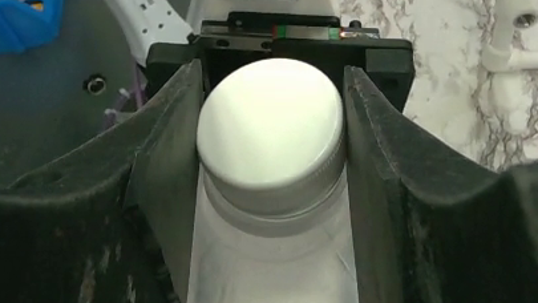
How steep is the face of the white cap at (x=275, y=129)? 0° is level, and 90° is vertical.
3°
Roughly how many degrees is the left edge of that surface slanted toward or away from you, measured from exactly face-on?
Away by 7°
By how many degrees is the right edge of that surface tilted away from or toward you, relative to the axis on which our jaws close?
Toward by 3°
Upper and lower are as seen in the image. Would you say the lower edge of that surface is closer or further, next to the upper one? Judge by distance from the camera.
Closer
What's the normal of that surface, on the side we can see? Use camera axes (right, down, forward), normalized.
x=-0.12, y=-0.44, z=-0.89
